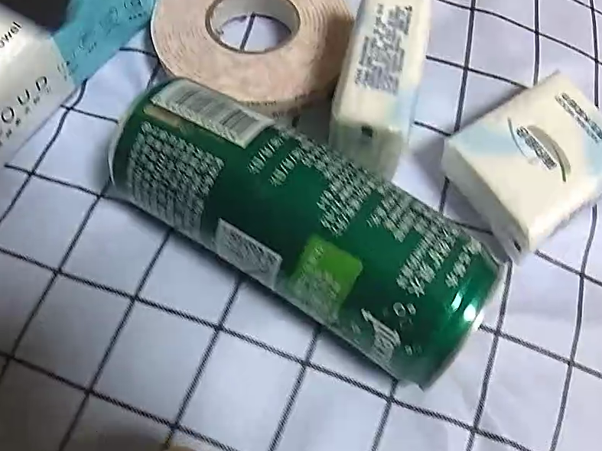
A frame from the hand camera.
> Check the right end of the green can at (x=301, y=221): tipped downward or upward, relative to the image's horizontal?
downward
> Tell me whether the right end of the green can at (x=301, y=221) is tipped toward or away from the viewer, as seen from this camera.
toward the viewer
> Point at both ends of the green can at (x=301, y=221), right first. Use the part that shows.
(x=467, y=342) and (x=123, y=118)
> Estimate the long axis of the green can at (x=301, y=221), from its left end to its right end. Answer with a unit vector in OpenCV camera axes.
(0.82, 0.53, -0.24)
